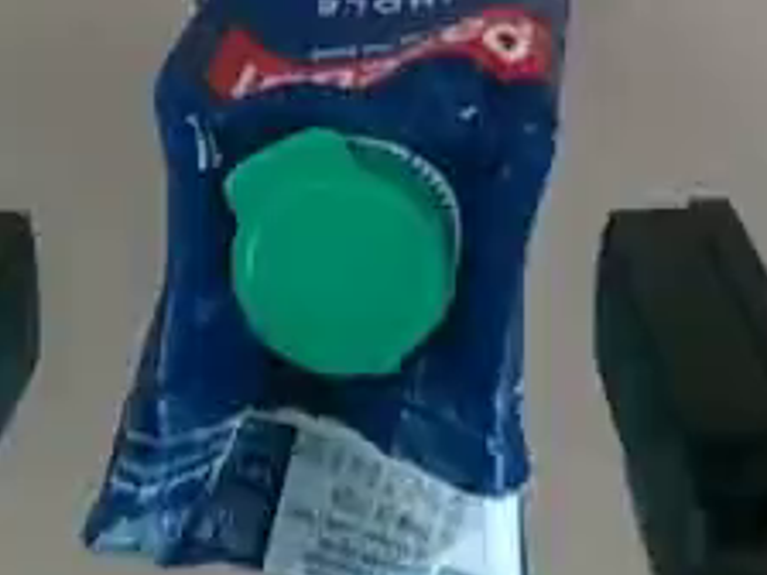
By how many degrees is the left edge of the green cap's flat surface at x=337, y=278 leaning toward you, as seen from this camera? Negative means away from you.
-5
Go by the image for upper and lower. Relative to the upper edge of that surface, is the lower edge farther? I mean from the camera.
yes
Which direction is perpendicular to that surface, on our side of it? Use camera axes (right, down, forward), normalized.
(-0.04, 0.45, -0.89)
